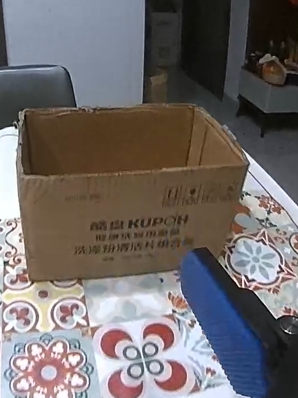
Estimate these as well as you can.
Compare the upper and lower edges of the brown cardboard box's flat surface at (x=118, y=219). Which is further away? lower
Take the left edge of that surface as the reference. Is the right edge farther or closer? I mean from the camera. farther
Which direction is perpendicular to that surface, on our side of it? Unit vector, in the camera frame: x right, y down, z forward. x=0.24, y=0.63, z=-0.73
